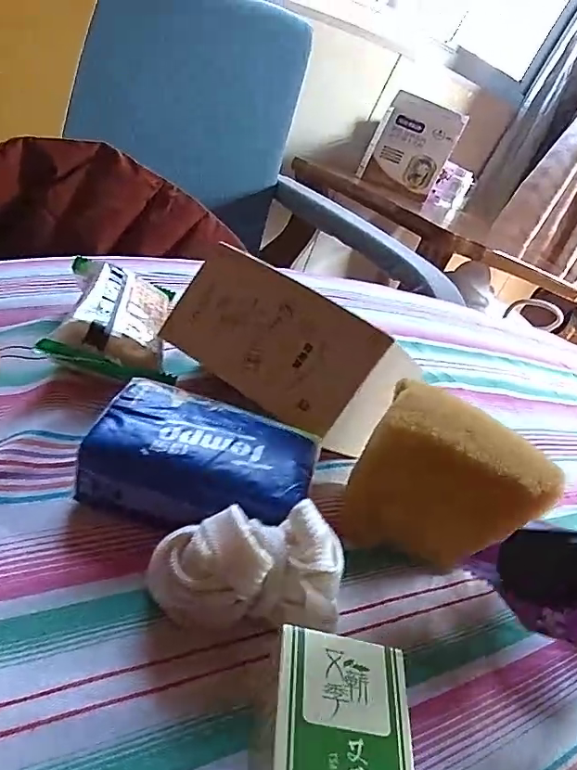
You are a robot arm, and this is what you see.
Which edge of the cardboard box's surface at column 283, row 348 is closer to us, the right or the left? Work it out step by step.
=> Normal (right, down, forward): x=-0.40, y=-0.20, z=-0.89
Result: right
